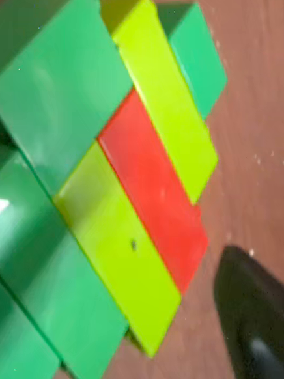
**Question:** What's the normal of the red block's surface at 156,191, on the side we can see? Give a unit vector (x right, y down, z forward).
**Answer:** x=0.78, y=0.21, z=-0.59

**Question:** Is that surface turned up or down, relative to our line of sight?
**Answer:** Down

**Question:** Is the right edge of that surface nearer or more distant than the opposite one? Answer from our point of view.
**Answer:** More distant

